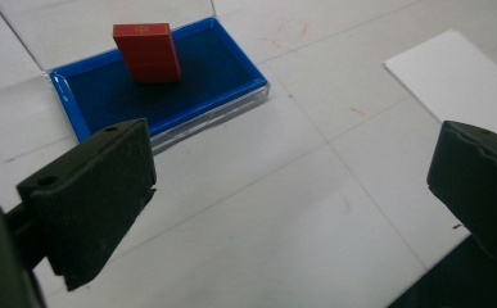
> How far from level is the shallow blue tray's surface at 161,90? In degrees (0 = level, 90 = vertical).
1 degree
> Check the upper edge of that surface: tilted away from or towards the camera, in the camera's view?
Away
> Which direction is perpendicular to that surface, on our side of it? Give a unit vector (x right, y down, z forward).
x=0.02, y=-0.46, z=-0.89
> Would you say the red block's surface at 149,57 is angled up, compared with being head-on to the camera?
No
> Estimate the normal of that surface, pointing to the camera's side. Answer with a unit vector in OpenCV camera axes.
x=0.13, y=0.88, z=-0.45
